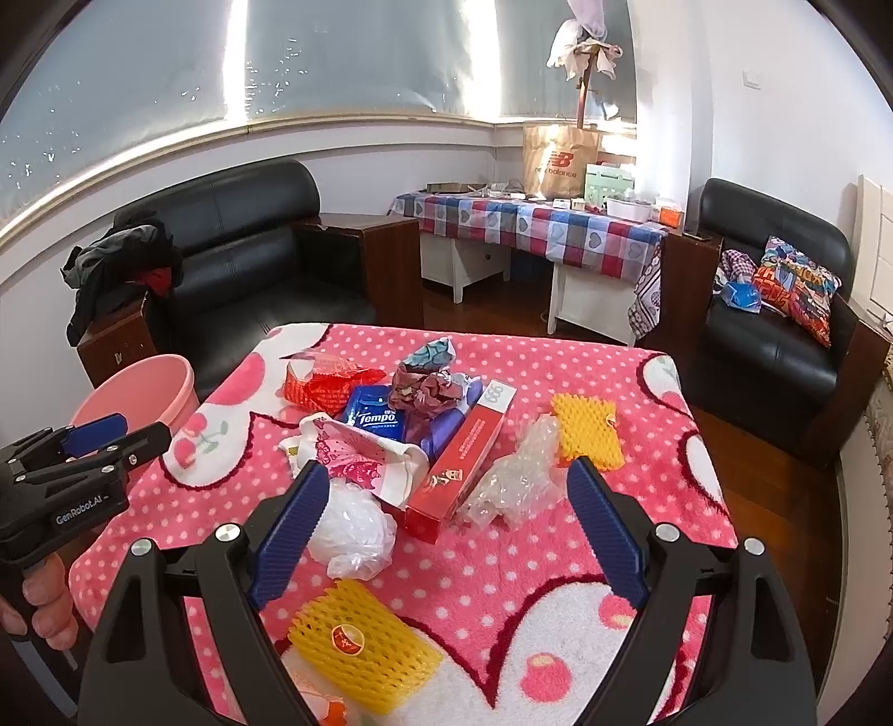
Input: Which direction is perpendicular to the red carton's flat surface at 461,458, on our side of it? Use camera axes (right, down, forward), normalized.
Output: [0.04, -0.81, -0.59]
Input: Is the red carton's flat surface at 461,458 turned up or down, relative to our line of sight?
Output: up
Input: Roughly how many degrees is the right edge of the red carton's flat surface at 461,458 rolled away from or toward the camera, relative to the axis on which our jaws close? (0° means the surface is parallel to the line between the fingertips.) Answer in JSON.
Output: {"direction": "away", "degrees": 2}
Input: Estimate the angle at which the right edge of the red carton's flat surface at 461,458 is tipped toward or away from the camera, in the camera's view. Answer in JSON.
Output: {"direction": "away", "degrees": 5}
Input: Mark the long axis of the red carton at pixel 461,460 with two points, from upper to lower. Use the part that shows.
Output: 506,383 and 413,536
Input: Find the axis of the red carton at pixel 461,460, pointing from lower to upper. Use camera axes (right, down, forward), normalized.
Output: [0.45, -0.52, 0.73]
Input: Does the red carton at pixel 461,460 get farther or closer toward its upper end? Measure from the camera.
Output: farther
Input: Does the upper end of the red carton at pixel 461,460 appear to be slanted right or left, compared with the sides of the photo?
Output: right
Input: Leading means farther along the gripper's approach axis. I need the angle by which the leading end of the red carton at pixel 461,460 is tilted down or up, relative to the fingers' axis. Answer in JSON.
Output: {"direction": "up", "degrees": 22}
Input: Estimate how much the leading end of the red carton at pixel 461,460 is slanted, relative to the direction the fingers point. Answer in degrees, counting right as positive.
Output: 28
